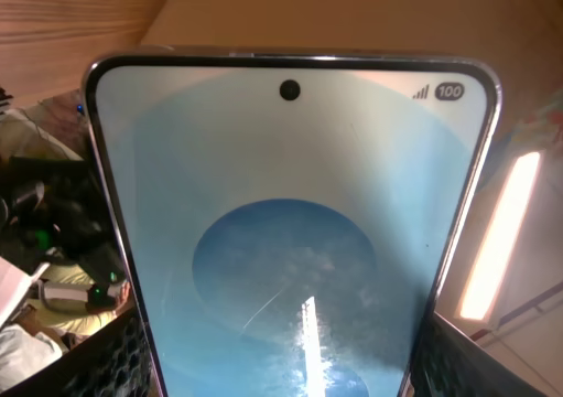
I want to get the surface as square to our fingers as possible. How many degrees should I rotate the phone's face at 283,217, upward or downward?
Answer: 0°
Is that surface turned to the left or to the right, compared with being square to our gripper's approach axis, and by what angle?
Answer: 1° left
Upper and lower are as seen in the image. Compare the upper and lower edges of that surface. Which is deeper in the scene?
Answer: lower
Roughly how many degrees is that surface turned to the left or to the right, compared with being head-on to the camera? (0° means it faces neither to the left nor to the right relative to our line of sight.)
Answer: 1° left
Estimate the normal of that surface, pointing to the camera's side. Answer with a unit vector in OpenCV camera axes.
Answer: x=-0.03, y=0.43, z=-0.90
